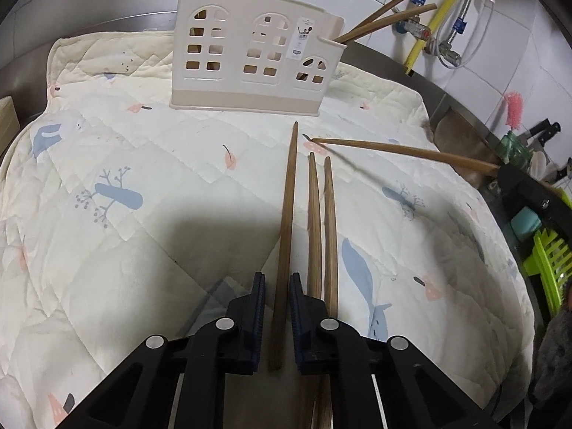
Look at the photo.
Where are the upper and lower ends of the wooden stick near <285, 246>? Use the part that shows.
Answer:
<294, 121> and <273, 370>
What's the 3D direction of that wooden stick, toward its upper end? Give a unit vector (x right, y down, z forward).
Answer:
[0.07, -0.77, 0.64]
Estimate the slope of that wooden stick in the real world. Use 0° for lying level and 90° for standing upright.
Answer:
1°
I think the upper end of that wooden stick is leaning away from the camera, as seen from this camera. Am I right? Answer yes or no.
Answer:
yes
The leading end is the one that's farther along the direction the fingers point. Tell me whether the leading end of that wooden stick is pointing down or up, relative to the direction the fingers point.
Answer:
up
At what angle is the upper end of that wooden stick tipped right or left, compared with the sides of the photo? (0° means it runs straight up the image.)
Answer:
right by 5°
